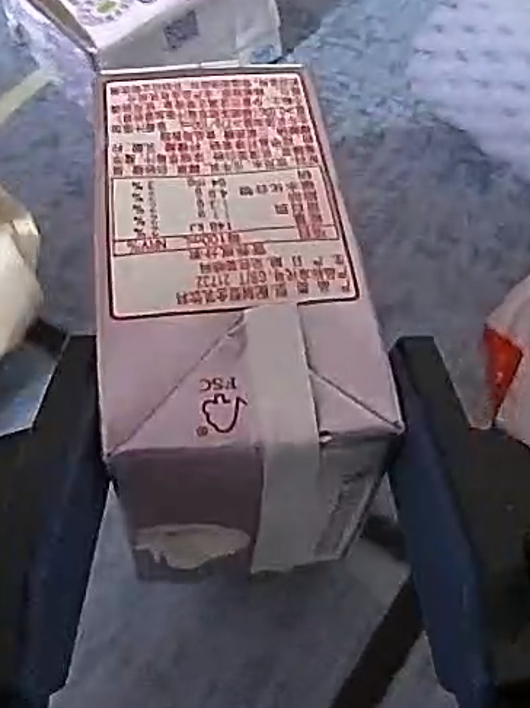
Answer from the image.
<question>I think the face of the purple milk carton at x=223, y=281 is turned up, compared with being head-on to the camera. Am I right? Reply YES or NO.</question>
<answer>YES</answer>
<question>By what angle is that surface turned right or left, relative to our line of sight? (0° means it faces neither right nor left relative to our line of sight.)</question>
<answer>4 deg left</answer>
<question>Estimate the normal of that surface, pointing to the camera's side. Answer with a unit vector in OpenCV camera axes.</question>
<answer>x=-0.03, y=-0.52, z=-0.85</answer>
